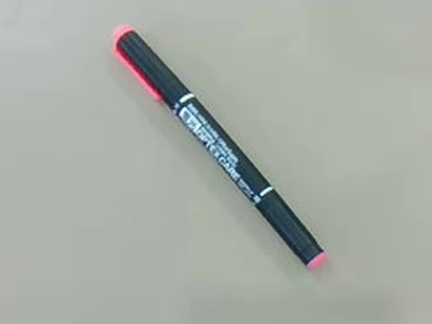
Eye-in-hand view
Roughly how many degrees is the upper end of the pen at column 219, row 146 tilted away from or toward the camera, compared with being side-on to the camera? Away from the camera by 20 degrees.
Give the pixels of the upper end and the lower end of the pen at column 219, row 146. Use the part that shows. column 115, row 31 and column 320, row 264
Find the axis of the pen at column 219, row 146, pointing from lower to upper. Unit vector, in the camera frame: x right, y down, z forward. (-0.62, -0.72, 0.31)
